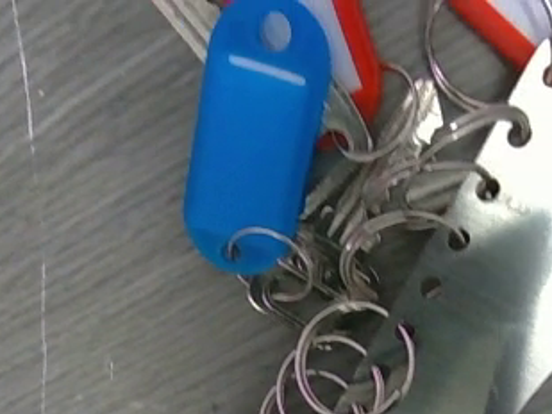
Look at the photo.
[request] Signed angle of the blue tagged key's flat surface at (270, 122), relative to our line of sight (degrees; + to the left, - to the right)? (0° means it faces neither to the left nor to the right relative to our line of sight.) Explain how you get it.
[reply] Normal (right, down, forward): [-0.18, 0.08, -0.98]
Result: 11
